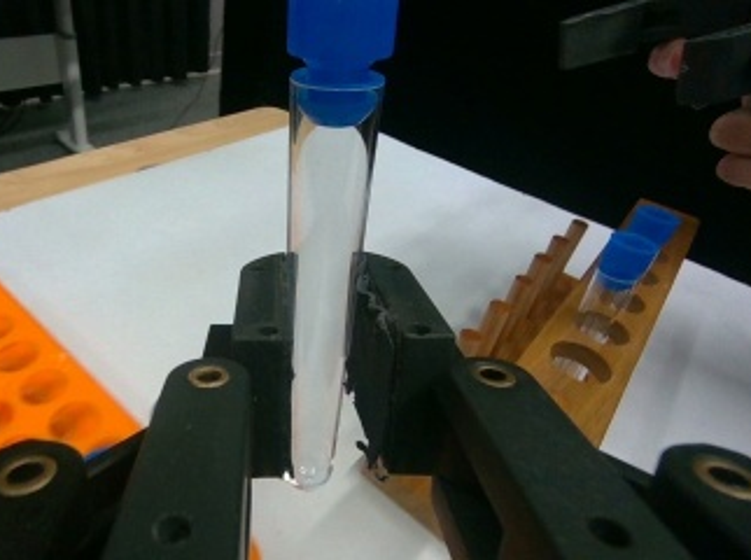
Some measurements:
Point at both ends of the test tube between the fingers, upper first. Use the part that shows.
(339, 70) and (306, 488)
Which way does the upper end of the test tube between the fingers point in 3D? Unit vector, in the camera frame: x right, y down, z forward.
(0.12, -0.84, -0.53)
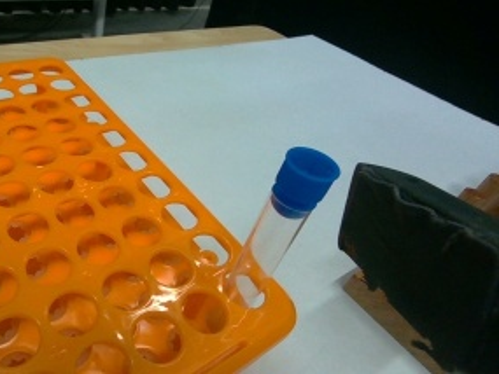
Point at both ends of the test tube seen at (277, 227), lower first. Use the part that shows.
(235, 300) and (319, 152)
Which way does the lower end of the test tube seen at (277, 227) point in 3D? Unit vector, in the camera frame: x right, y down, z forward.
(-0.31, 0.72, 0.62)
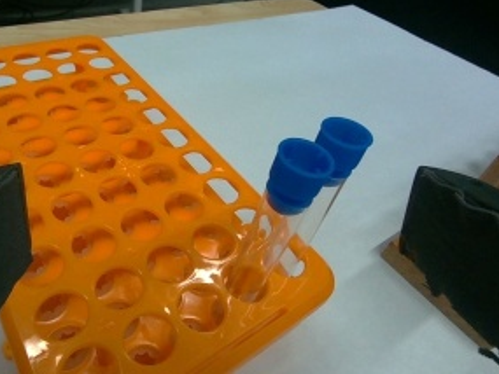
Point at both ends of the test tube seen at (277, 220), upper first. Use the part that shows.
(314, 143) and (240, 298)
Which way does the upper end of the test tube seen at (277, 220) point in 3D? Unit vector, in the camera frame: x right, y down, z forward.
(0.21, -0.62, -0.75)
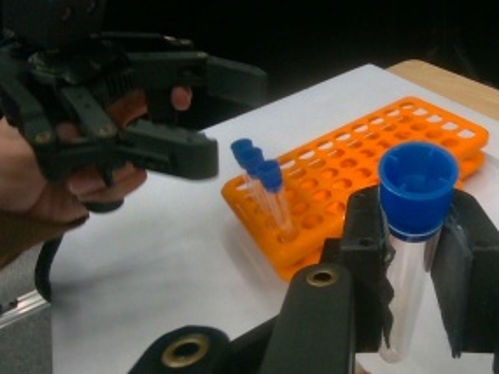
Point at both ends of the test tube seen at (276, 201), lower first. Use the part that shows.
(288, 241) and (265, 161)
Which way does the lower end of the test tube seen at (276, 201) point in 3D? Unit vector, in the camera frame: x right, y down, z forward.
(0.24, 0.72, 0.65)
